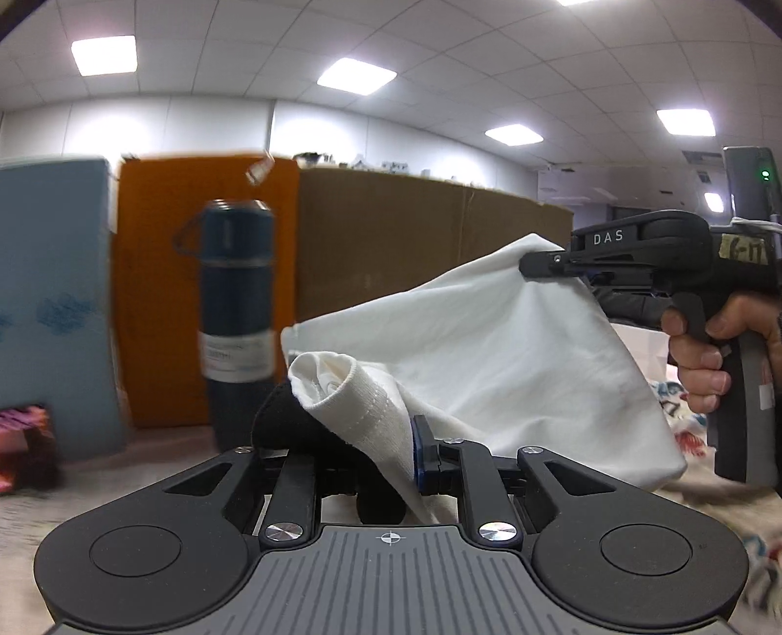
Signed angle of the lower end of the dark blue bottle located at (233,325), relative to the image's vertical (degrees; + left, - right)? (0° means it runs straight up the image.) 0
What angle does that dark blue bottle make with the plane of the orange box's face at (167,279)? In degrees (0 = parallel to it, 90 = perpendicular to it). 1°
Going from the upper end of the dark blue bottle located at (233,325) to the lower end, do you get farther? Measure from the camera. Yep
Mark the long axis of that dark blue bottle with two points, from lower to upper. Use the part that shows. (239,450) and (240,199)
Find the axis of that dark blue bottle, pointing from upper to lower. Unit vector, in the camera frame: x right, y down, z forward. x=-0.09, y=0.99, z=0.15
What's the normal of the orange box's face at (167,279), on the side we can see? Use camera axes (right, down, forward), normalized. x=0.34, y=0.15, z=-0.93
